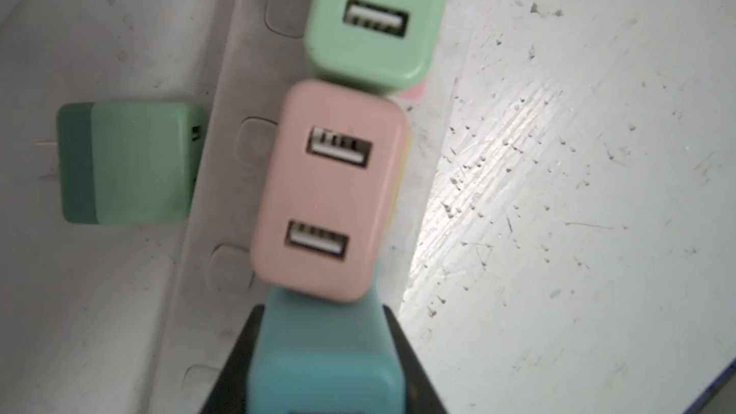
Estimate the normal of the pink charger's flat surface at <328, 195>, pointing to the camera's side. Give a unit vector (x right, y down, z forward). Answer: x=0.10, y=0.27, z=-0.96
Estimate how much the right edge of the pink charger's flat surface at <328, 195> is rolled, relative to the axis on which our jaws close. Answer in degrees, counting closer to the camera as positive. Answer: 3
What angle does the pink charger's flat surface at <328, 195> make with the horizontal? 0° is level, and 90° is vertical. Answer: 1°
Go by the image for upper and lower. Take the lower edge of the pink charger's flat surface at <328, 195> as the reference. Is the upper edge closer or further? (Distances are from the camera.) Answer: closer
